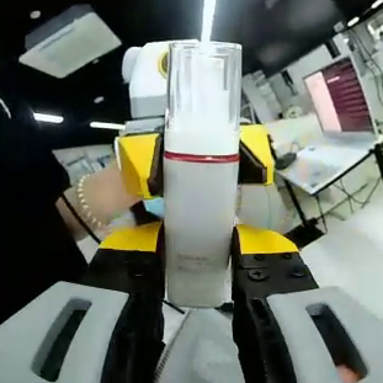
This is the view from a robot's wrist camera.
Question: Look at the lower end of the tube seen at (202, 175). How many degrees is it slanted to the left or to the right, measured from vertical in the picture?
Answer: to the left by 1°

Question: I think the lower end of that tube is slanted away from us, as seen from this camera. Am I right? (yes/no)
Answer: yes

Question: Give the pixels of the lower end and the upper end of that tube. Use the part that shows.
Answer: (198, 306) and (204, 42)

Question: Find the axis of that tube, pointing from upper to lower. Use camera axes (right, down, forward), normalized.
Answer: x=-0.01, y=0.95, z=0.32

